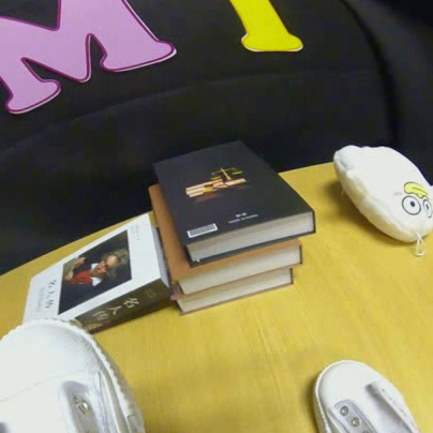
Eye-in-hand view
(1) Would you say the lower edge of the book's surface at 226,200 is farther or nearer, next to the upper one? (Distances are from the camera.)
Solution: Nearer
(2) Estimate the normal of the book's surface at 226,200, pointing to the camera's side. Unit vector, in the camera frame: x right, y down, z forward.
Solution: (-0.23, -0.78, -0.58)
